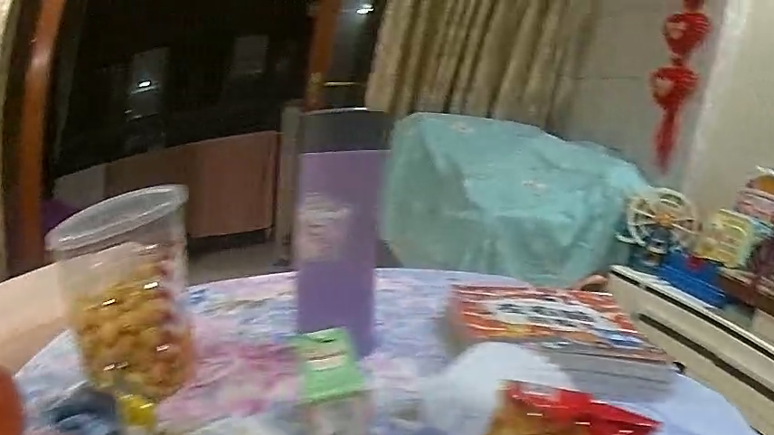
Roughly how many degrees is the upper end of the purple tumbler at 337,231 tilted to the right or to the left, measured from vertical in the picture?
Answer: Right by 3°.
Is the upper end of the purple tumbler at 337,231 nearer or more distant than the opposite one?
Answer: Nearer.
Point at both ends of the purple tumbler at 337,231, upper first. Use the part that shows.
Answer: 348,108 and 334,357
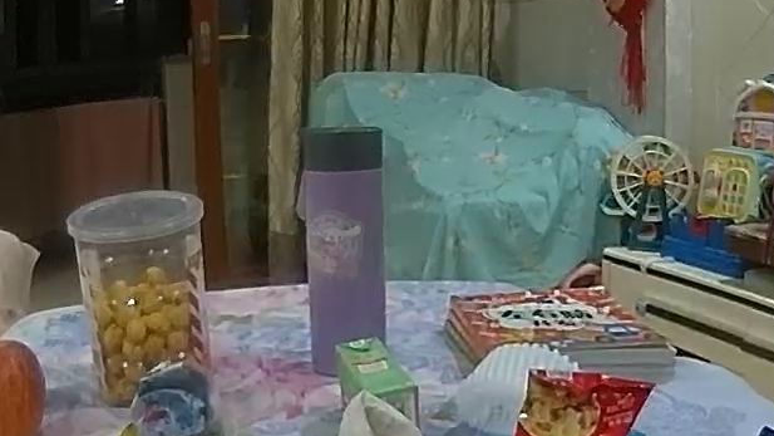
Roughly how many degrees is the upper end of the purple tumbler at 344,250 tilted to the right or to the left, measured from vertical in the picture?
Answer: 0°.
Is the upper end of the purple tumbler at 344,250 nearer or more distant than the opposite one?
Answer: Nearer.
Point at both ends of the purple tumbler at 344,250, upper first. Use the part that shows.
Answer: 344,127 and 345,373
